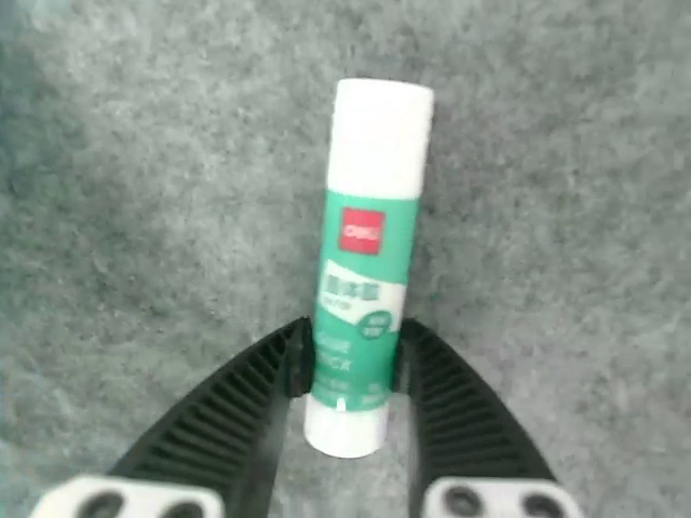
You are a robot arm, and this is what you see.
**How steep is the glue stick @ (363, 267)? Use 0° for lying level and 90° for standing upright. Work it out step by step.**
Ends: upper (388, 80); lower (337, 457)
Axis, lower to upper (right, down, forward): (0.13, -0.98, -0.16)
Up: (-0.11, 0.20, -0.97)
Result: 3°

